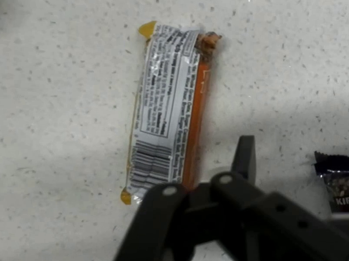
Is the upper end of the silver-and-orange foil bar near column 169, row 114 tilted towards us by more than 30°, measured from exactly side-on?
No
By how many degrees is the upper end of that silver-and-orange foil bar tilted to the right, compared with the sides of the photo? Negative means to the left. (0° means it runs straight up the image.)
9
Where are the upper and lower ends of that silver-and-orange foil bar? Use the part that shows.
column 183, row 25 and column 154, row 205
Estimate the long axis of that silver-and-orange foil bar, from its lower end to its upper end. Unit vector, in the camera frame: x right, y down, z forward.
[0.14, -0.93, -0.34]
